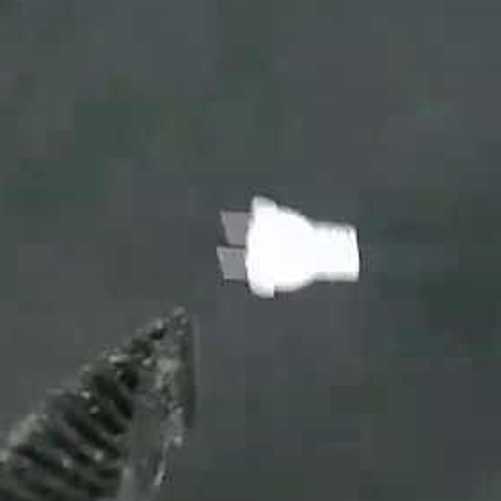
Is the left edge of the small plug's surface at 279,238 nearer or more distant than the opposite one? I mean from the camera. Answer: nearer
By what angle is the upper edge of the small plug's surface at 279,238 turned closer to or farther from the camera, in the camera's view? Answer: 11 deg closer to the camera
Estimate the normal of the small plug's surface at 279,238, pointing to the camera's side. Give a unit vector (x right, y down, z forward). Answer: (0.28, 0.20, -0.94)
